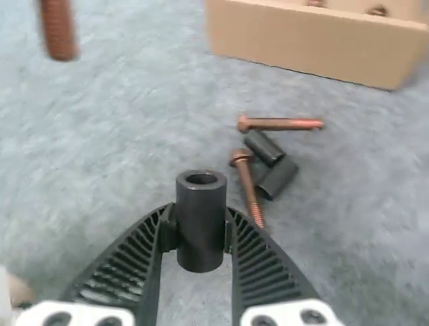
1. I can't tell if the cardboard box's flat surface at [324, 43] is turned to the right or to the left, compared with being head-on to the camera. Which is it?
Left
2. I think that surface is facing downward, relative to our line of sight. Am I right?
Yes
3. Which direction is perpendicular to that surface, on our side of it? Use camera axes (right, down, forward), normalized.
[-0.40, 0.83, -0.38]
